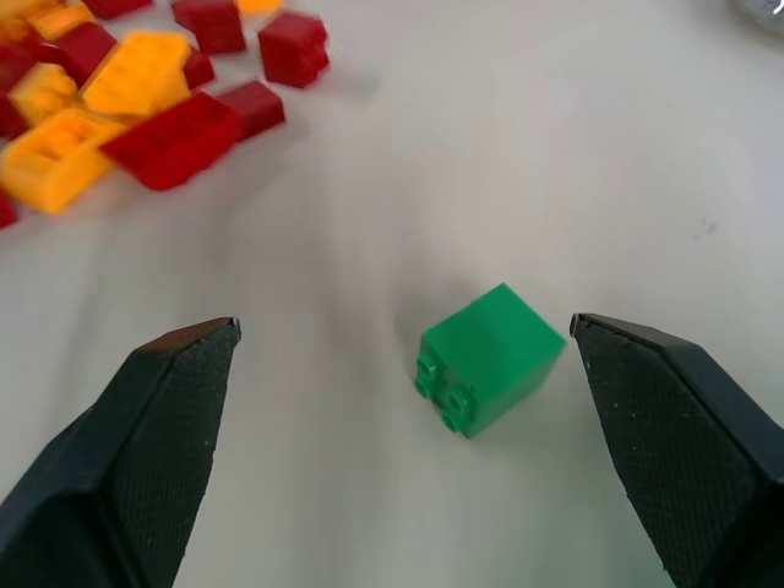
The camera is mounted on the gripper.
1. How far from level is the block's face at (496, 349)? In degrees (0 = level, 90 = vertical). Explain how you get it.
Normal (right, down, forward): [-0.03, -0.58, -0.81]
Up: [-0.01, -0.60, -0.80]
Result: 2°
